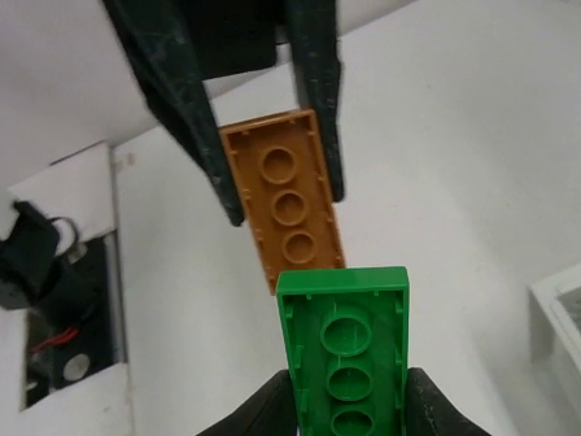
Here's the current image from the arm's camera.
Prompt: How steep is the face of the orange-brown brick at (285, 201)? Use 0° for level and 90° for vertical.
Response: 64°

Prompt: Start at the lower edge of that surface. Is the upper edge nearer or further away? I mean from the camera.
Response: Nearer

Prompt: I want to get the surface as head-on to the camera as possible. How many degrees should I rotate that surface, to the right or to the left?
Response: Turn it to the left by 6°

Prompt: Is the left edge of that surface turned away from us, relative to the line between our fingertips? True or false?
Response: False

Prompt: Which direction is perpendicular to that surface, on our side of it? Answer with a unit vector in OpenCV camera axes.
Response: [0.11, 0.28, -0.95]

